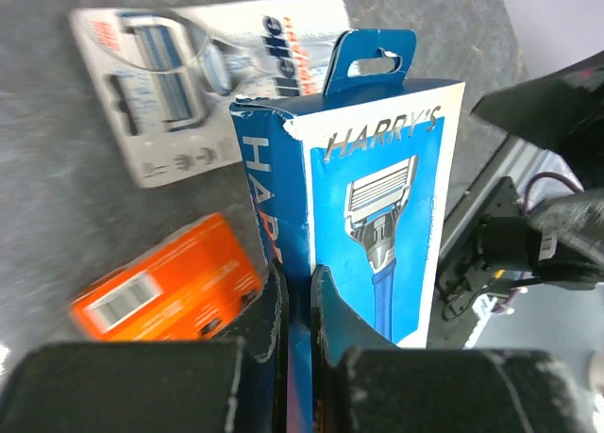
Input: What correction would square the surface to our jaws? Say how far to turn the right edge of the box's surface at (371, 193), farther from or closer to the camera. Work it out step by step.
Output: Normal (right, down, forward): (0.69, 0.31, -0.66)
Line between the fingertips: (1.00, -0.01, -0.02)
Result: Turn it closer to the camera by 44°.
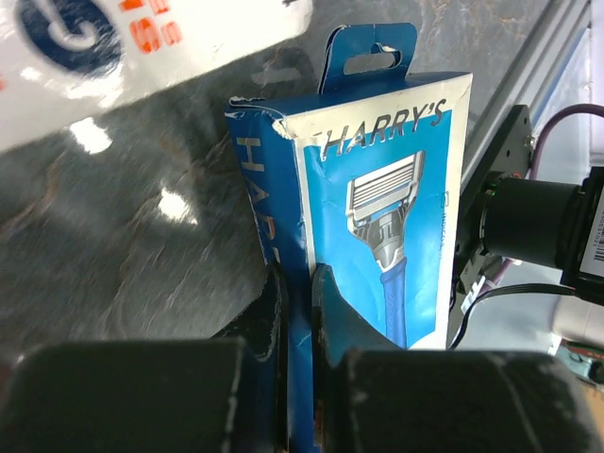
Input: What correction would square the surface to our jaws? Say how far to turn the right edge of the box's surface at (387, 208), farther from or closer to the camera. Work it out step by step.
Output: Normal (right, down, forward): (0.61, 0.30, -0.73)
Line between the fingertips: (1.00, -0.01, -0.02)
Result: Turn it closer to the camera by 38°.
